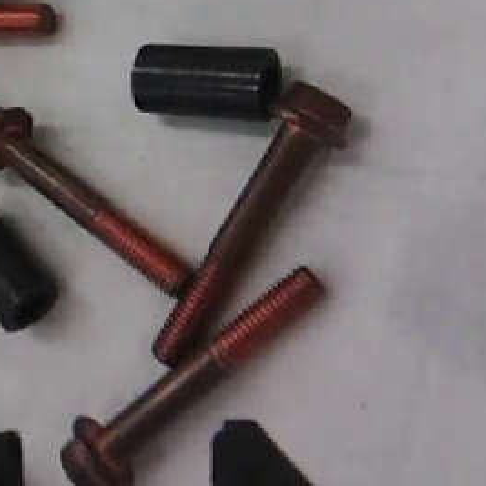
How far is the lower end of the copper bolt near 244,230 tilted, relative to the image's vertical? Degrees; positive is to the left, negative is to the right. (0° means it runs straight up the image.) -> 31
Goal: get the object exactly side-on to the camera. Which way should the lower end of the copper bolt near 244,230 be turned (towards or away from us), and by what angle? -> turn it towards us by 5°
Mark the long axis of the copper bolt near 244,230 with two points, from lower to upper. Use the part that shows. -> 165,363 and 326,93
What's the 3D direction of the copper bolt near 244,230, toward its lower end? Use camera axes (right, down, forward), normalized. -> (-0.51, 0.86, 0.09)
